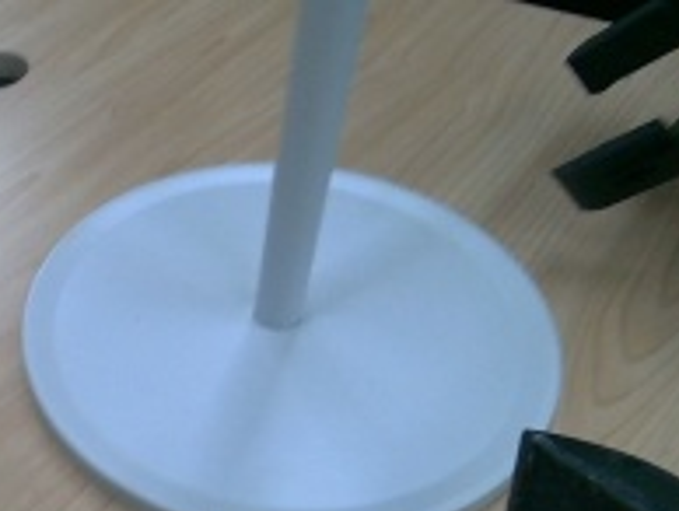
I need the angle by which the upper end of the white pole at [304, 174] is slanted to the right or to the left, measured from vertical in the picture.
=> 11° right
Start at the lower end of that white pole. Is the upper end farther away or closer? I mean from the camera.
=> closer
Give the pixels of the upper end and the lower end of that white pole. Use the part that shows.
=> [338, 0] and [273, 328]
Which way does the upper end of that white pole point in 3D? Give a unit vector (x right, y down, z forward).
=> [0.17, -0.77, -0.61]
